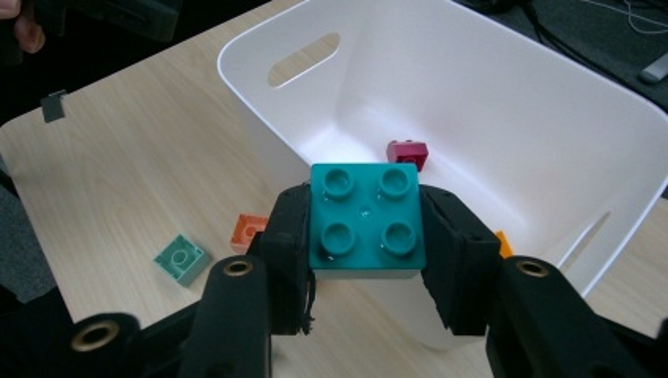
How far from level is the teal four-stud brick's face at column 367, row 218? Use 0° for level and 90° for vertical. 8°
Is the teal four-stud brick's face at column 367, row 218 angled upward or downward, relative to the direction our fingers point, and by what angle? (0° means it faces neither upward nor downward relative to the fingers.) upward by 42°
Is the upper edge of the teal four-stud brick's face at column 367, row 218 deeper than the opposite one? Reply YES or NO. YES
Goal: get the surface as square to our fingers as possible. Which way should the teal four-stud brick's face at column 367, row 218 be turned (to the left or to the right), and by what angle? turn it to the right by 1°
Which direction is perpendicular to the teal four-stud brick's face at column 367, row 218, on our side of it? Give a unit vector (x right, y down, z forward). x=0.00, y=-0.41, z=-0.91
